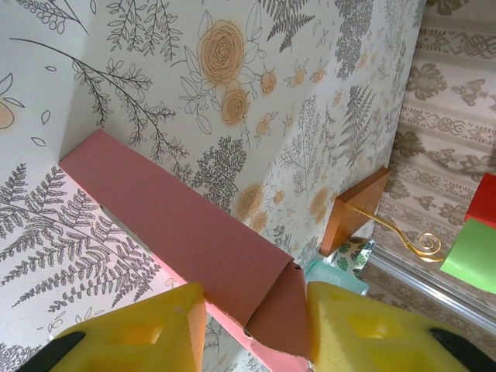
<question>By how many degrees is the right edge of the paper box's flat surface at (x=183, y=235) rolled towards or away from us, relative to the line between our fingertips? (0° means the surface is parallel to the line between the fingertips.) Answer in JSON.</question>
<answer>{"direction": "towards", "degrees": 12}</answer>
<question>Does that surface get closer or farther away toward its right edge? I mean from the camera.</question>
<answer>Closer.</answer>
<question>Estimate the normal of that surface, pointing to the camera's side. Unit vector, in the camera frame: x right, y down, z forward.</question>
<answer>(-0.23, -0.54, -0.81)</answer>
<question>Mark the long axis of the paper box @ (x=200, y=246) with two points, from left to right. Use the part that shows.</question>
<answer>(x=81, y=143) and (x=320, y=348)</answer>
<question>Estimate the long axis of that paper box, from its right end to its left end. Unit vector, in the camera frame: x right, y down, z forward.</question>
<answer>(-0.73, -0.47, 0.49)</answer>
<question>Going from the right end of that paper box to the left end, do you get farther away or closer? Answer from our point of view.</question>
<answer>Farther away.</answer>
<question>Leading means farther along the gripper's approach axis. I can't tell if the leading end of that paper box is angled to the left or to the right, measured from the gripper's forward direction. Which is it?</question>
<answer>Left.</answer>
